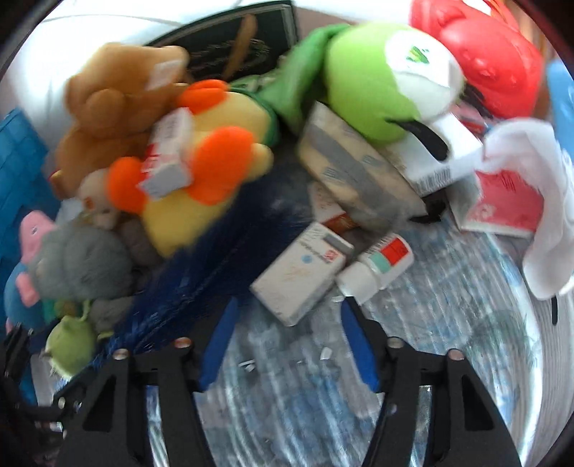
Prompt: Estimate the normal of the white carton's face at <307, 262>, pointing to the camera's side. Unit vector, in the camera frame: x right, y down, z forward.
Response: (-0.14, -0.51, -0.85)

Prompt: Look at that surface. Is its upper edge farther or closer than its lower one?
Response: farther

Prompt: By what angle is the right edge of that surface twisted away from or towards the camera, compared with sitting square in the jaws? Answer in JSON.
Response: {"direction": "towards", "degrees": 8}

